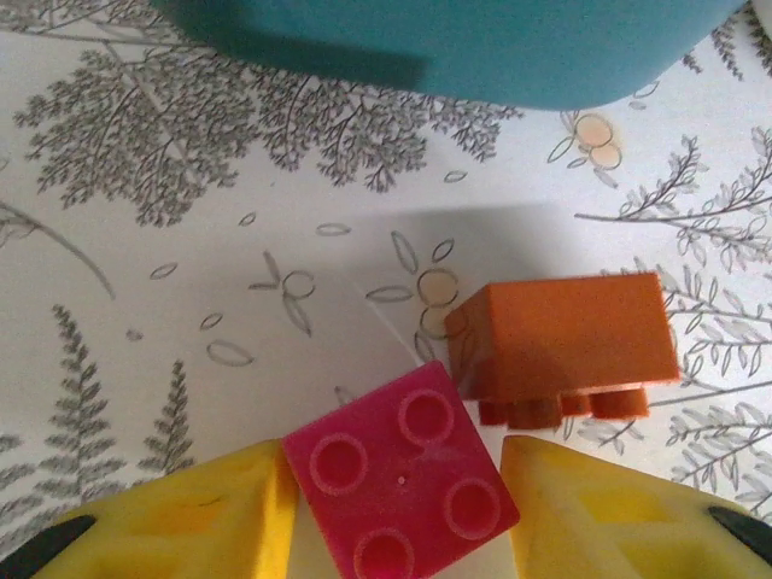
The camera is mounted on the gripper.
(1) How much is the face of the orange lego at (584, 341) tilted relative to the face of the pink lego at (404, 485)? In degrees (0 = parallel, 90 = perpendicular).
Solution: 4 deg.
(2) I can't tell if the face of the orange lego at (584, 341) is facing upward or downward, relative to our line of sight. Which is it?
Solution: Upward.
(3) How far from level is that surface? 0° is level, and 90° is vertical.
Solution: 2 deg.
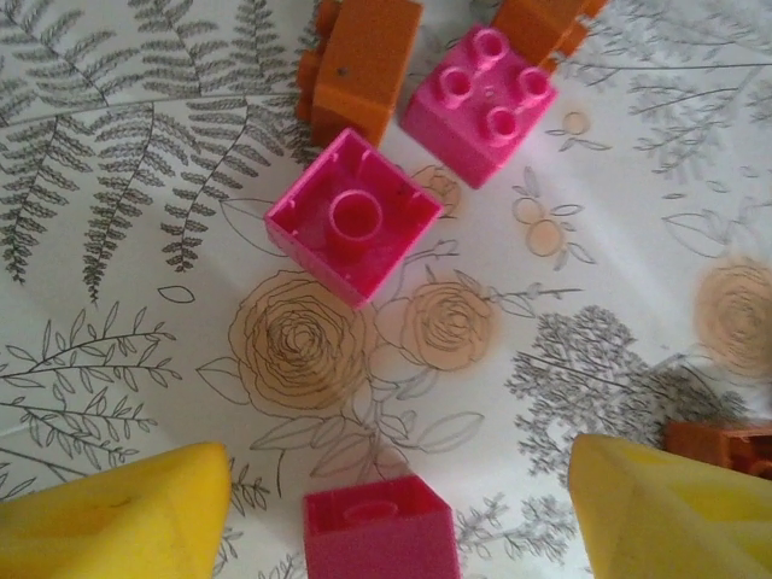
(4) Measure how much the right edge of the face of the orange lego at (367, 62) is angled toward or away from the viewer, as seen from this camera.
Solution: Away from the viewer by 9 deg.
